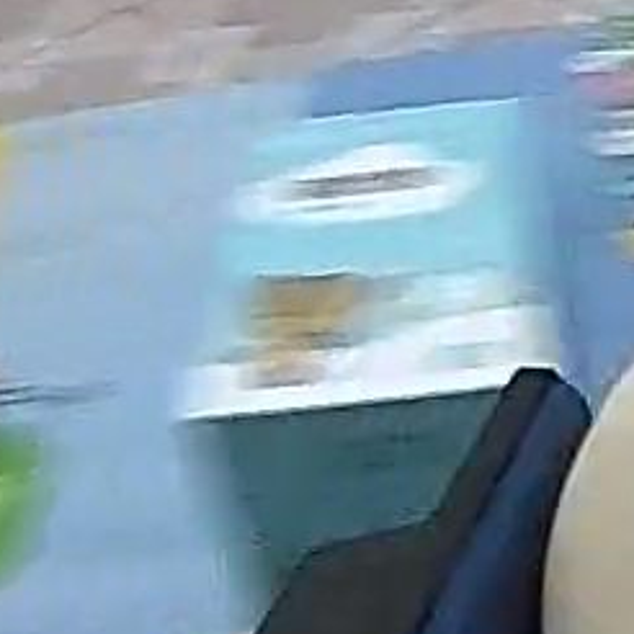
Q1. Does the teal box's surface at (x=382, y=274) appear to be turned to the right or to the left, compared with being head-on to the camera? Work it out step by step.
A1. Normal (right, down, forward): (-0.21, -0.79, -0.58)
Result: To the left

